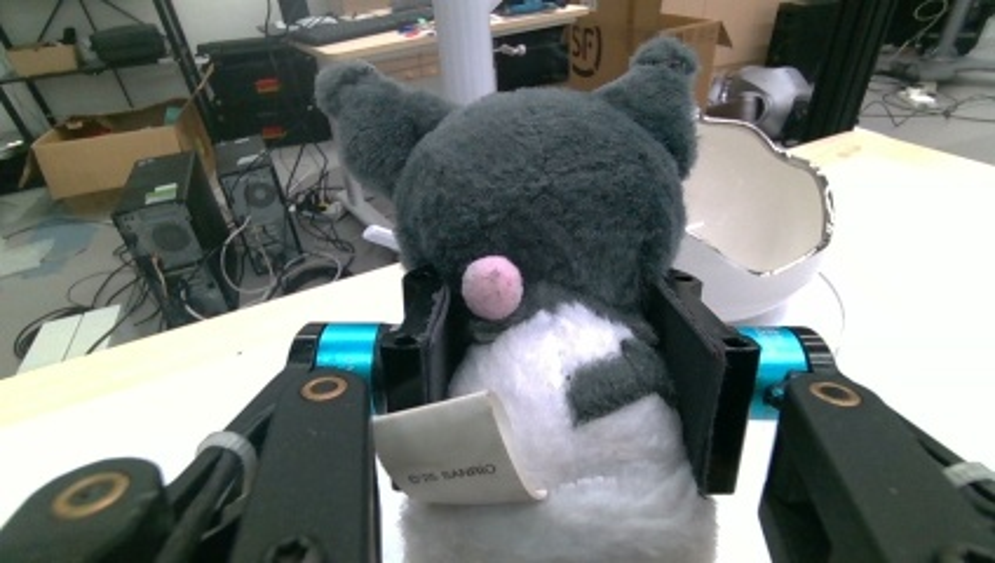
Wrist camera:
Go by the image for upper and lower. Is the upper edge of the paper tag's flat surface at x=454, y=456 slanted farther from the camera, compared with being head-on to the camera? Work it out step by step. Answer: Normal (right, down, forward): (-0.24, 0.37, -0.90)
Result: No.
